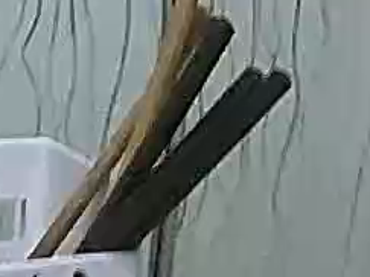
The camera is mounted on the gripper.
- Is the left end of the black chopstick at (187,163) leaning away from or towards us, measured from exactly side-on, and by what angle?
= 16° away
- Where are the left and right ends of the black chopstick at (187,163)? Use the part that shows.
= (89,257) and (282,68)
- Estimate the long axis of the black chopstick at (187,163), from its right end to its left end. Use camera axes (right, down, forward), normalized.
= (-0.70, 0.67, 0.26)
